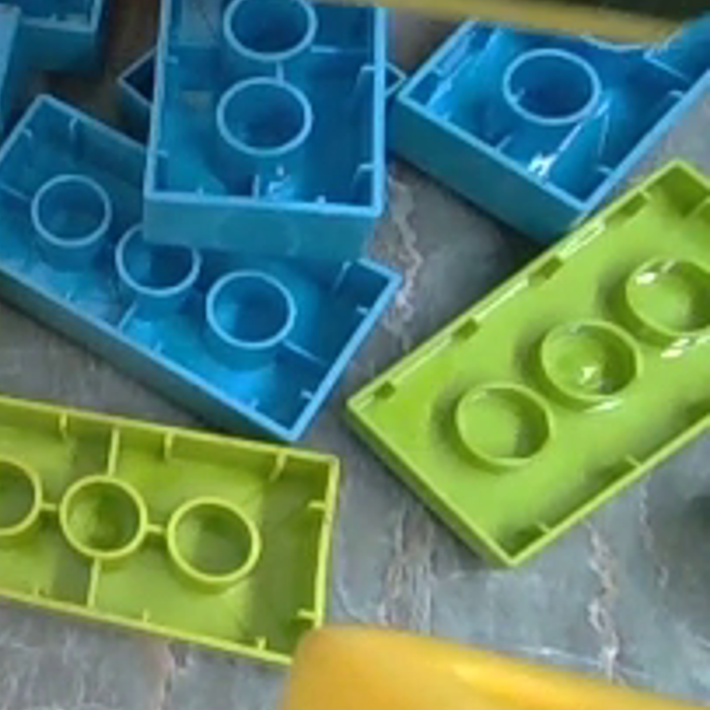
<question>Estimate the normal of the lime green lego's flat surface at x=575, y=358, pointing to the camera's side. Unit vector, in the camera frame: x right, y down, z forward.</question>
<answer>[0.13, -0.23, -0.97]</answer>
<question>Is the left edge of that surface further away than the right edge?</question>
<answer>No.</answer>
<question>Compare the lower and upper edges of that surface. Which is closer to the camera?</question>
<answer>Lower.</answer>
